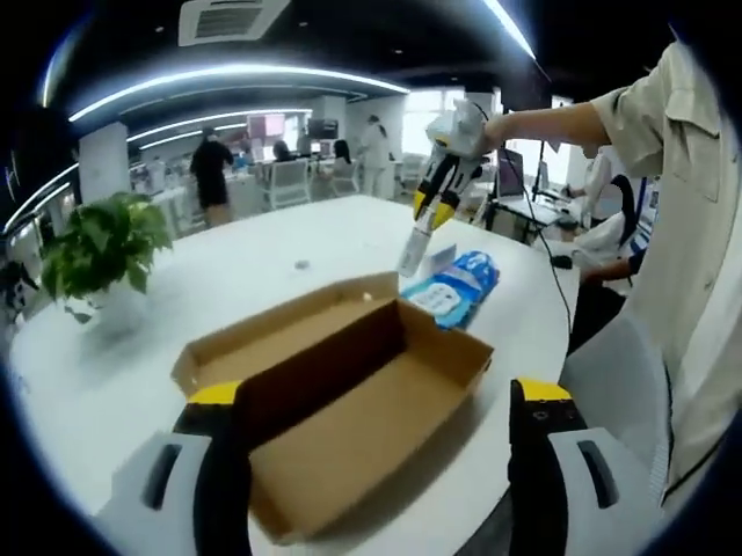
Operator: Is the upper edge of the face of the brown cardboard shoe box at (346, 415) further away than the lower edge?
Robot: Yes
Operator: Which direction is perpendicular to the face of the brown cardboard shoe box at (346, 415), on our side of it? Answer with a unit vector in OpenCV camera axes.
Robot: (0.06, -0.84, -0.54)
